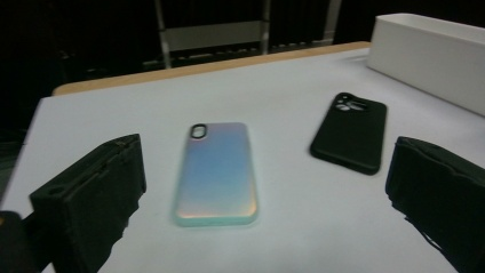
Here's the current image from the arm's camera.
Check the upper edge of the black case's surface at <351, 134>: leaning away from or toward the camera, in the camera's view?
away

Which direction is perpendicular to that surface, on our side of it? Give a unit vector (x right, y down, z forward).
x=0.02, y=-0.79, z=-0.61

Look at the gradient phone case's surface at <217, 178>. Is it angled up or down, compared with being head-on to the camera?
up

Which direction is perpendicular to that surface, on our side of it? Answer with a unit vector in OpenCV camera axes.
x=0.05, y=-0.77, z=-0.63

